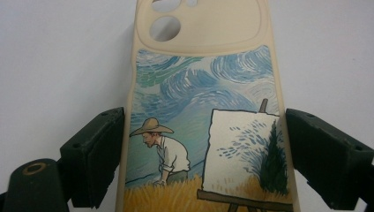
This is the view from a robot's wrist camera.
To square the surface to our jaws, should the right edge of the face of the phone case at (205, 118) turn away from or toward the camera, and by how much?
Turn it away from the camera by 2°.
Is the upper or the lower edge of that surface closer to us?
Lower.
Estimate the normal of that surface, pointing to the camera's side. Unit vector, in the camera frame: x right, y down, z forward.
[-0.04, -0.32, -0.95]
